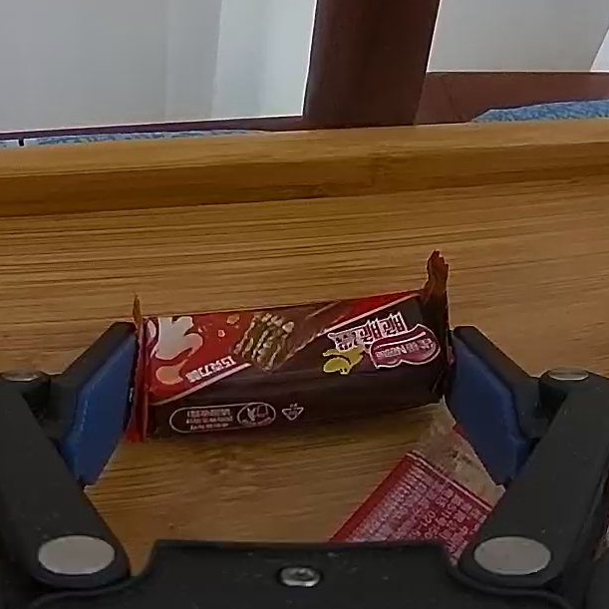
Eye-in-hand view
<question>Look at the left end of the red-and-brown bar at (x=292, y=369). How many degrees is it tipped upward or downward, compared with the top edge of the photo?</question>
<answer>downward by 7°</answer>
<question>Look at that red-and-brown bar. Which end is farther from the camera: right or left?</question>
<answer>the right end</answer>
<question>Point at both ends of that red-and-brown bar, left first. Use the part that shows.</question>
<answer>(x=122, y=386) and (x=461, y=345)</answer>
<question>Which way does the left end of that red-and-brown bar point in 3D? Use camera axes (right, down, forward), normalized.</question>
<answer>[-0.98, 0.11, -0.17]</answer>
